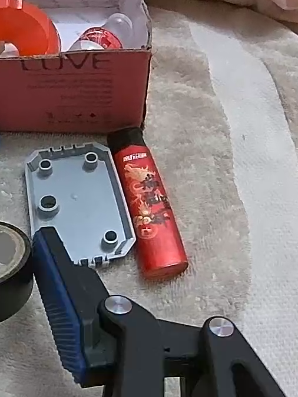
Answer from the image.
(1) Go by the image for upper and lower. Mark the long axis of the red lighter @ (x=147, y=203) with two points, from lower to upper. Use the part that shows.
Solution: (x=165, y=279) and (x=124, y=128)
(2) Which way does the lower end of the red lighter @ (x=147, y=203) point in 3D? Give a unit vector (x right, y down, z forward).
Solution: x=0.25, y=0.81, z=-0.52
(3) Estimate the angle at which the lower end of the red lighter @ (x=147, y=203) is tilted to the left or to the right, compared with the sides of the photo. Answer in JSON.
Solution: {"direction": "right", "degrees": 15}
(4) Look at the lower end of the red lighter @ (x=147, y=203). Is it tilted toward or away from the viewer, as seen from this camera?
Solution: toward
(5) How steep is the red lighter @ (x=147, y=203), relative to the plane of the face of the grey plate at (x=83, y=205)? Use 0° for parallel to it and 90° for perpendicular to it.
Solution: 2 degrees
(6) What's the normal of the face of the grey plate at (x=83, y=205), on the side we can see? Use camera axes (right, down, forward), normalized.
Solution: x=0.17, y=-0.60, z=-0.79
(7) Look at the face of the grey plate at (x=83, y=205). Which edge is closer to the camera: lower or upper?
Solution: lower
